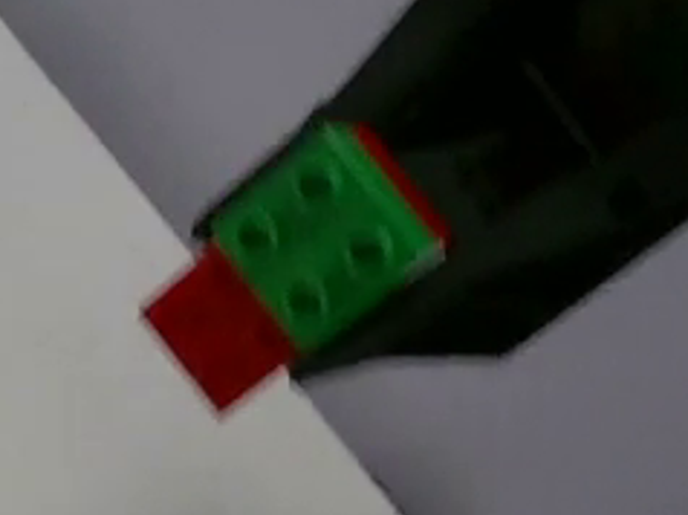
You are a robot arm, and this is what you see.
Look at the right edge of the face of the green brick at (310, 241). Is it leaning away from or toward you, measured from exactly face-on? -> toward
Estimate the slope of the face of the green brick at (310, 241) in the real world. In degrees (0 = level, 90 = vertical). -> 77 degrees
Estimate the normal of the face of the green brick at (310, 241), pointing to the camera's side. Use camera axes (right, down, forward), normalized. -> [-0.20, -0.04, -0.98]
